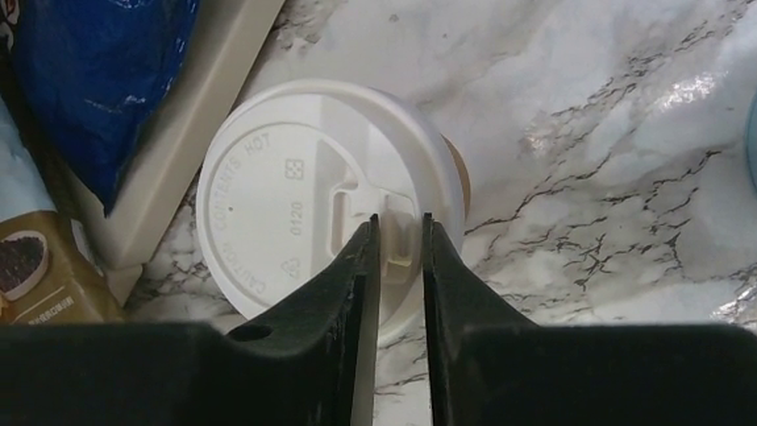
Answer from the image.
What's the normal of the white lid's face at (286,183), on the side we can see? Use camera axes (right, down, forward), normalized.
(-0.39, 0.20, -0.90)
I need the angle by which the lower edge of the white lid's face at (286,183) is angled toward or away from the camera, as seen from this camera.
away by 10 degrees
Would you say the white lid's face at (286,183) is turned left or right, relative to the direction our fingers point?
left
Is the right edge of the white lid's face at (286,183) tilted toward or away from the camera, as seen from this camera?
toward
